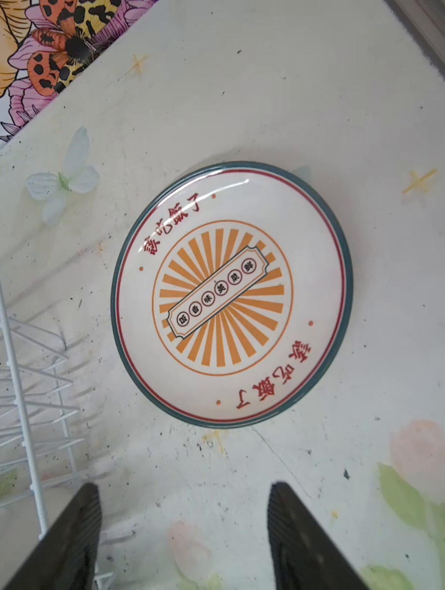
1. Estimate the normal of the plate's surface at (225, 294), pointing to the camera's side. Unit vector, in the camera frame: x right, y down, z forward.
x=-0.32, y=-0.20, z=-0.93
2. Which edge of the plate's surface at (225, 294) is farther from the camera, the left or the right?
the left edge
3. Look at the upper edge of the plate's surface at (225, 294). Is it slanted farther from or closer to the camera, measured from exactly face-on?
farther from the camera
